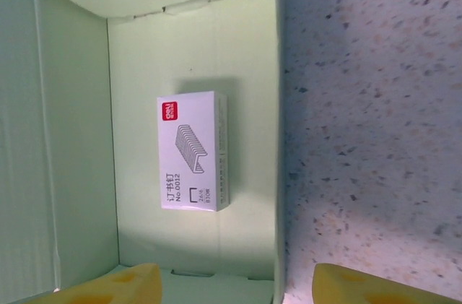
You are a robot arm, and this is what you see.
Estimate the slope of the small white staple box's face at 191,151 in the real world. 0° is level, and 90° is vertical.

2°

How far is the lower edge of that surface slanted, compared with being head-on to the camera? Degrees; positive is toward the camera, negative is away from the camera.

-1

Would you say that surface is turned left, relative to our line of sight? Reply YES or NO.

YES

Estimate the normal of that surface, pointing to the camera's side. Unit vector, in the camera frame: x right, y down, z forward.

x=-0.31, y=0.01, z=-0.95

